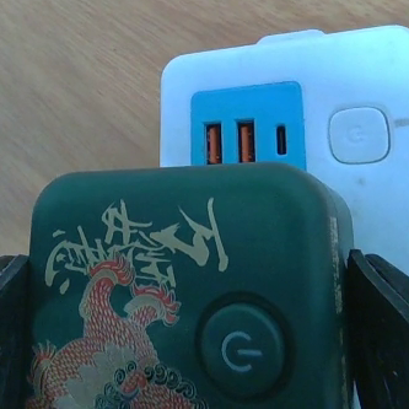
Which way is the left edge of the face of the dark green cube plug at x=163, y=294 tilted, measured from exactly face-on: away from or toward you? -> away
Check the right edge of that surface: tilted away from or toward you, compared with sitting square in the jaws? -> toward
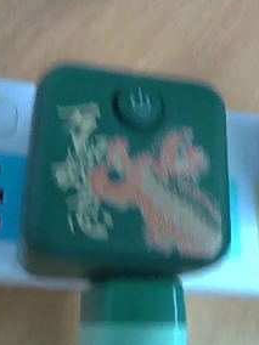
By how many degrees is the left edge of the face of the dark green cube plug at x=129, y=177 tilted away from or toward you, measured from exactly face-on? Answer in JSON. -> {"direction": "toward", "degrees": 14}
